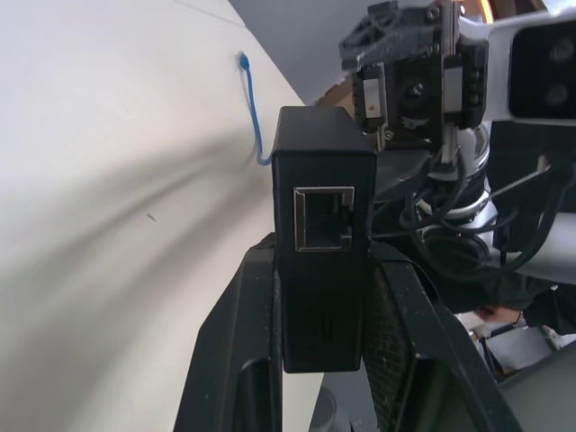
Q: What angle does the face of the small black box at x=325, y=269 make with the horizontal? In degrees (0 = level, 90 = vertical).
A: 82 degrees
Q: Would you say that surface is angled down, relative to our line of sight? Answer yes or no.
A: yes
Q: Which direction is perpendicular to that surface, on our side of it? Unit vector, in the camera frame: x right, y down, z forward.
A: (-0.12, 0.34, -0.93)
